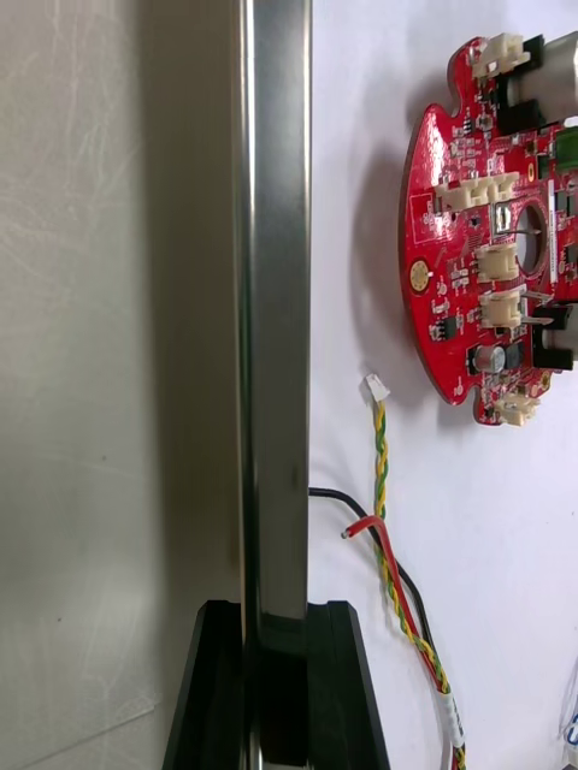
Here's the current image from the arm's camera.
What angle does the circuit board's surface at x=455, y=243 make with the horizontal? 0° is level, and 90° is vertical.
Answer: 4°.
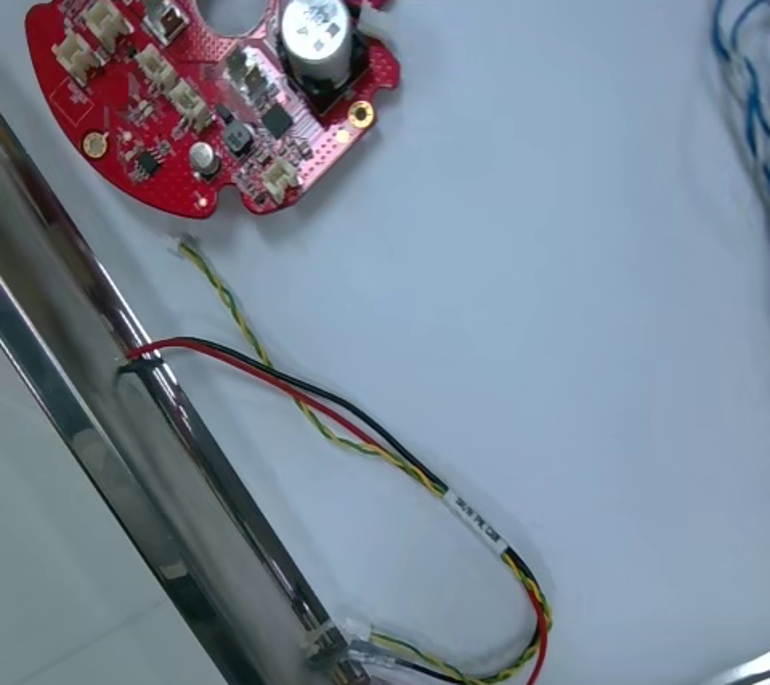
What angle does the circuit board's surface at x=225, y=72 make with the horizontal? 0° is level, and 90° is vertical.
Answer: 10°.
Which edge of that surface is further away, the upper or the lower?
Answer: Upper.
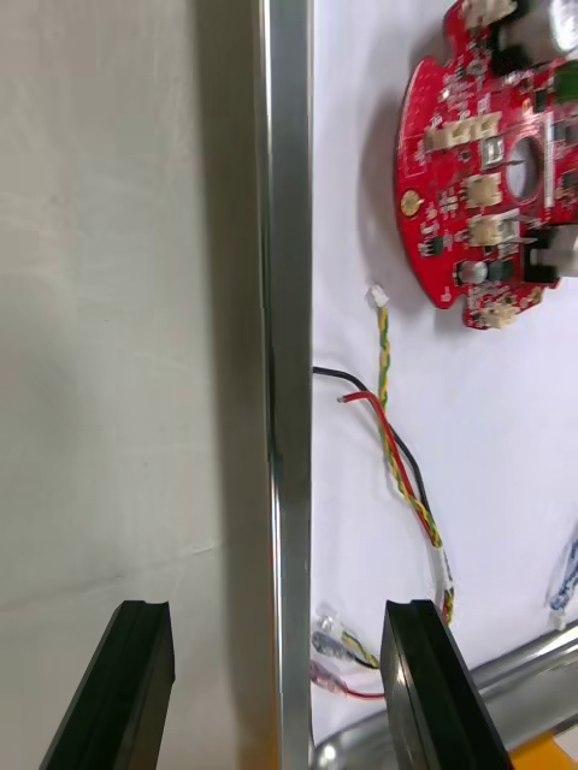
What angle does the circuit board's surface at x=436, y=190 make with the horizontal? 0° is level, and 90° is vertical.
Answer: 5°.
